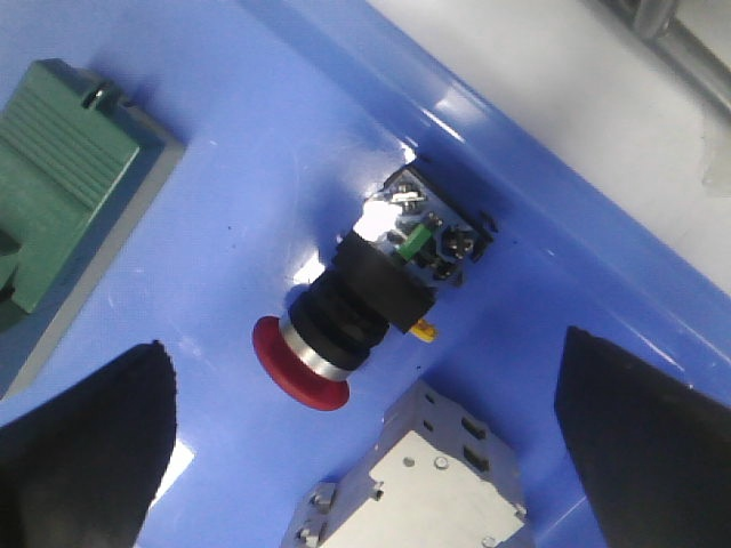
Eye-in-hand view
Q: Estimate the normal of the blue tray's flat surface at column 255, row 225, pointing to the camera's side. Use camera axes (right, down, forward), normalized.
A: x=-0.17, y=0.22, z=-0.96
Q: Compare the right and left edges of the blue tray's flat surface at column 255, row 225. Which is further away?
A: the left edge
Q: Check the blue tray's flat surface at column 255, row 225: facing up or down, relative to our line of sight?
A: down
